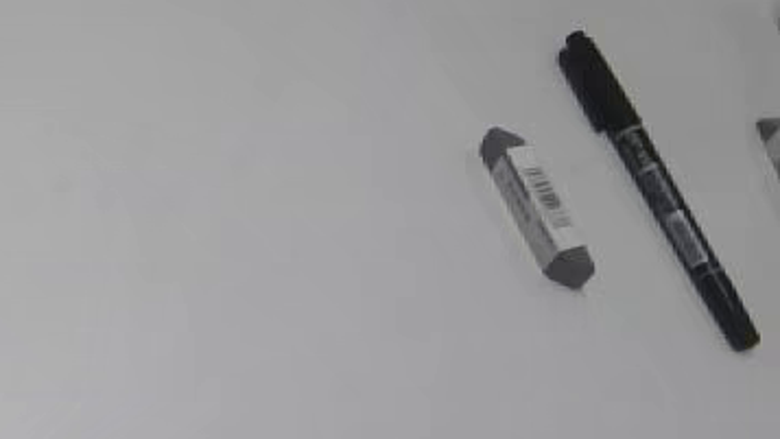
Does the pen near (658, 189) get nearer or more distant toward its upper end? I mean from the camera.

More distant

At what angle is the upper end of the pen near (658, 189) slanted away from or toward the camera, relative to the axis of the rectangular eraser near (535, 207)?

0°

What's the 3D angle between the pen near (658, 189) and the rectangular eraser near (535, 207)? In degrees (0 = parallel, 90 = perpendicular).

2°

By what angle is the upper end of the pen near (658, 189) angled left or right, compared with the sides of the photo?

30° left

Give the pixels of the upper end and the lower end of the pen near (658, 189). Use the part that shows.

(569, 36) and (750, 348)

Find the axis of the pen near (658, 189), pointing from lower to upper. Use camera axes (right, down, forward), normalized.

[-0.36, -0.83, 0.42]

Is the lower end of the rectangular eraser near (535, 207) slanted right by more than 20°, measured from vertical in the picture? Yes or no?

Yes

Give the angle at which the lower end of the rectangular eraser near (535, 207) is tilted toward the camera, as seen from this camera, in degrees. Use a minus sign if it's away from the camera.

23

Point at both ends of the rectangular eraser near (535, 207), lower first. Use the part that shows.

(580, 287) and (490, 129)

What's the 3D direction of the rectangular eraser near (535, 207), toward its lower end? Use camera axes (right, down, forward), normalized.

[0.39, 0.81, -0.43]

